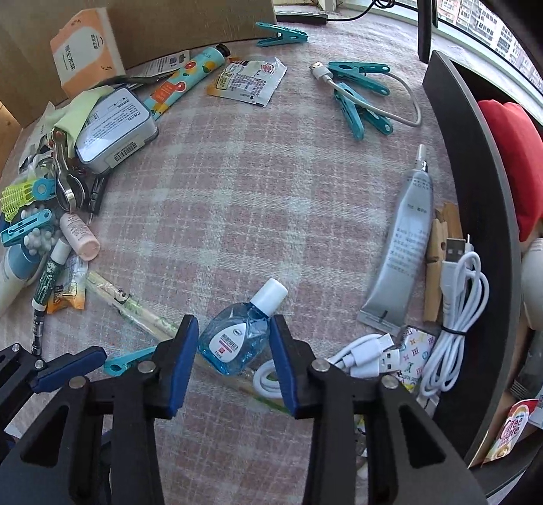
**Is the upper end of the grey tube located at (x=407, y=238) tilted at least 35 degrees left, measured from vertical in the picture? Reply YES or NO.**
NO

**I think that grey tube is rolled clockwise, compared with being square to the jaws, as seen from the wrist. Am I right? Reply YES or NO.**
YES

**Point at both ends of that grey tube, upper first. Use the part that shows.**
(x=422, y=144) and (x=375, y=328)

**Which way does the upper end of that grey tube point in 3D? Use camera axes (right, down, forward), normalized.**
x=0.38, y=-0.92, z=0.06

